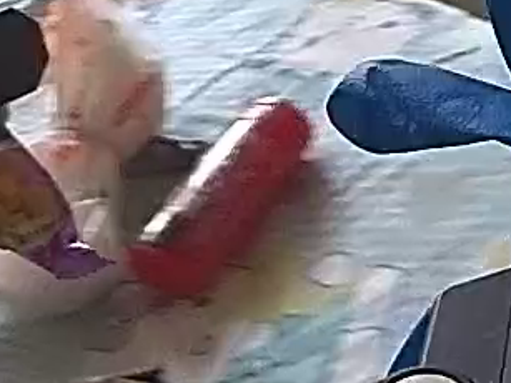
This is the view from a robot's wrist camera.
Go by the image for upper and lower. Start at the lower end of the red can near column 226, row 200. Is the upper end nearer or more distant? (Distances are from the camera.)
More distant.
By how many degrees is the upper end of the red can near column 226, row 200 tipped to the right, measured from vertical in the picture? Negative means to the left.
38
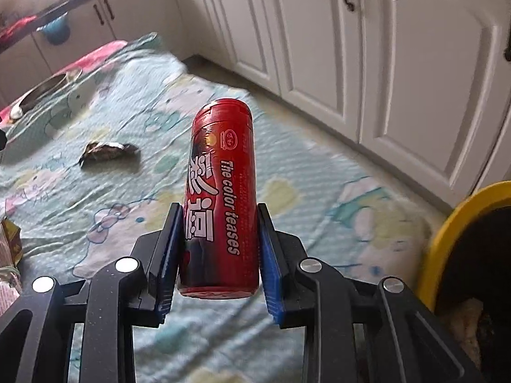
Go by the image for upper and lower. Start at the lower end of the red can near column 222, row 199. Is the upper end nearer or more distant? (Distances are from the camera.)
More distant.
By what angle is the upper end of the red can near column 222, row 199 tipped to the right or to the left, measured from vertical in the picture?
0°.
